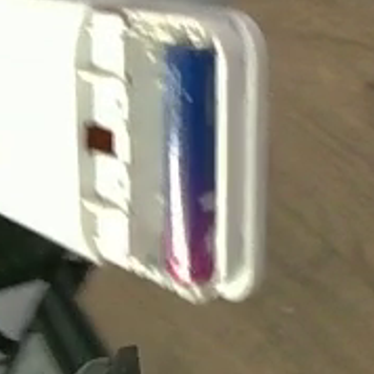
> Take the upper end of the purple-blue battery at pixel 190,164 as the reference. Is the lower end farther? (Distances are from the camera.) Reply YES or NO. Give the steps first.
Ends: lower 190,285; upper 190,45
Axis, upper to lower (right, down, forward): [0.01, 0.97, 0.26]
Result: YES
